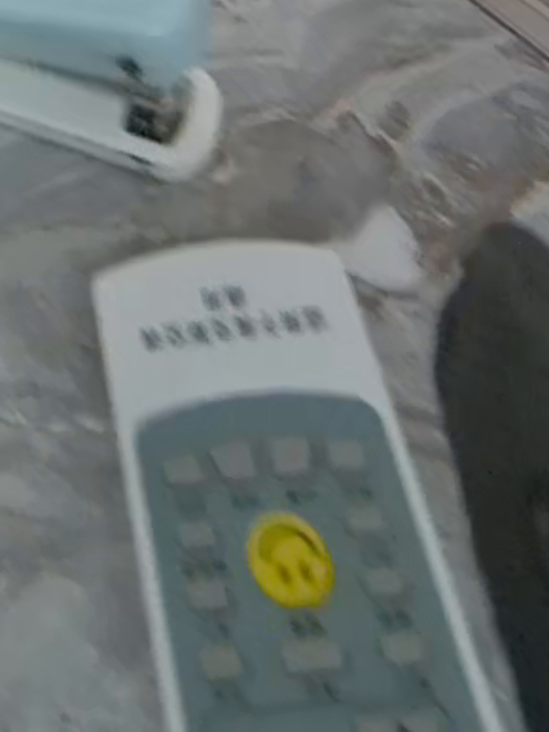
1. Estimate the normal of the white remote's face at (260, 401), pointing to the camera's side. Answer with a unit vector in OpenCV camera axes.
(0.01, -0.47, -0.88)
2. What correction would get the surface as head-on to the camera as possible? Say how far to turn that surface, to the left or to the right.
0 deg.
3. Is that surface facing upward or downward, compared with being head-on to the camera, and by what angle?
27 deg up.
